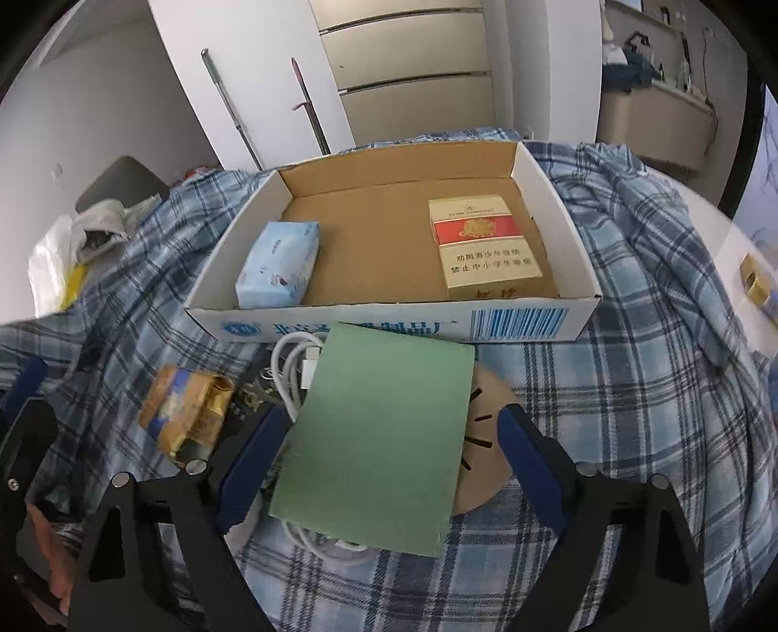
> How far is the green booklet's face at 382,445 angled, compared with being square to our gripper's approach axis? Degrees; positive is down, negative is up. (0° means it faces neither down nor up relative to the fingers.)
-46
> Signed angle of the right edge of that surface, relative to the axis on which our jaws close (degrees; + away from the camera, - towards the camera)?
-2
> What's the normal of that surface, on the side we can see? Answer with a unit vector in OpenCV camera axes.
[-0.03, -0.53, -0.84]
